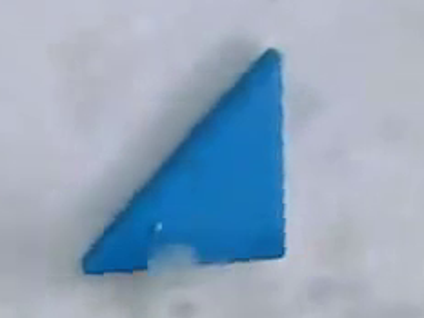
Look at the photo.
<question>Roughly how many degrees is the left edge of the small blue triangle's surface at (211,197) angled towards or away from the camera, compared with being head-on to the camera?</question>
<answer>7 degrees towards the camera.</answer>
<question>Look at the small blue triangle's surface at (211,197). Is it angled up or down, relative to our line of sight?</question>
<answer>Down.</answer>
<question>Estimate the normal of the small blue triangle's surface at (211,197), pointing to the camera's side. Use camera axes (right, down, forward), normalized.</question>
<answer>x=0.11, y=0.32, z=-0.94</answer>
